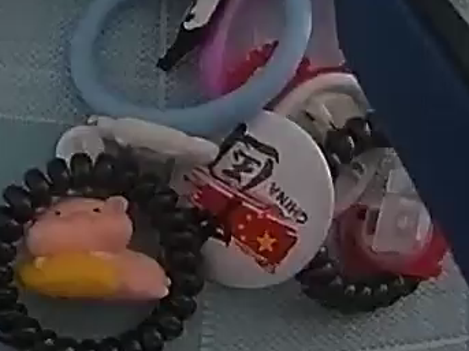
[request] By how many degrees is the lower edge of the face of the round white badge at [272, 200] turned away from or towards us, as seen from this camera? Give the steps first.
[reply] Normal (right, down, forward): (-0.22, 0.19, -0.96)
Result: Away by 13 degrees.
